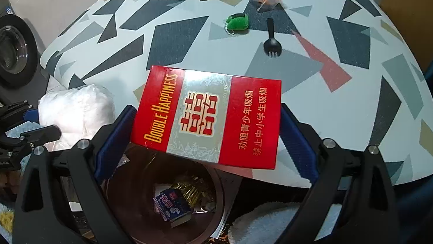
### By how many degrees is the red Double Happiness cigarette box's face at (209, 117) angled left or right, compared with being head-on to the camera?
5 degrees left

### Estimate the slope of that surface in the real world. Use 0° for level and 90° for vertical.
15 degrees

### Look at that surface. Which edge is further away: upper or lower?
Upper

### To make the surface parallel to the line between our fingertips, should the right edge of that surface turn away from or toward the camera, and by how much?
Turn it 6 degrees away from the camera

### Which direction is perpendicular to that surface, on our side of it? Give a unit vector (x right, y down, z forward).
[-0.05, -0.18, -0.98]

